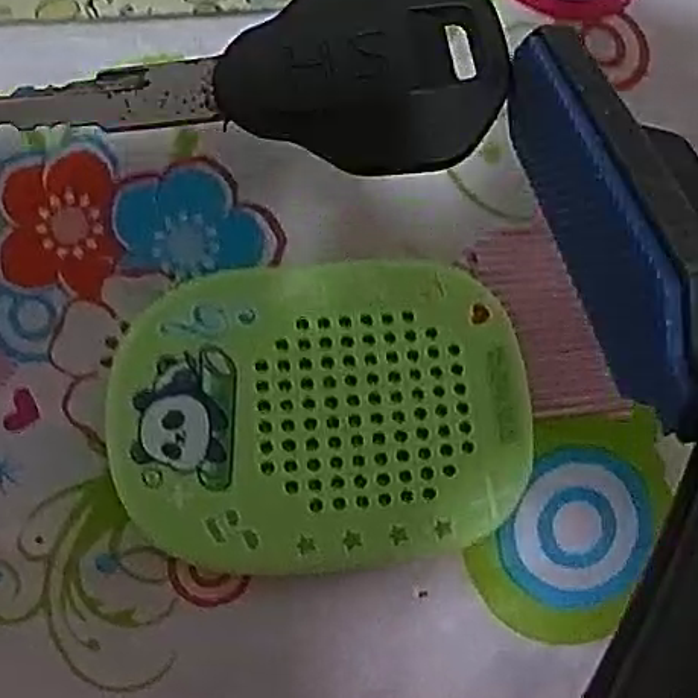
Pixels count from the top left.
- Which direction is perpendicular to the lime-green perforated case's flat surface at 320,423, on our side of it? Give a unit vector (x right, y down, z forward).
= [0.14, -0.24, -0.96]
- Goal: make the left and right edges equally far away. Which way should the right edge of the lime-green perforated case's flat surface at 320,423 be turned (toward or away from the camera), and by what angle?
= Turn it 7° toward the camera.
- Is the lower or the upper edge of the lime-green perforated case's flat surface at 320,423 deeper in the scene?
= The upper edge.
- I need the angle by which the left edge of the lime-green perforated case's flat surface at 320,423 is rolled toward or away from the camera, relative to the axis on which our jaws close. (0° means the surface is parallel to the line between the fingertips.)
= 1° toward the camera.
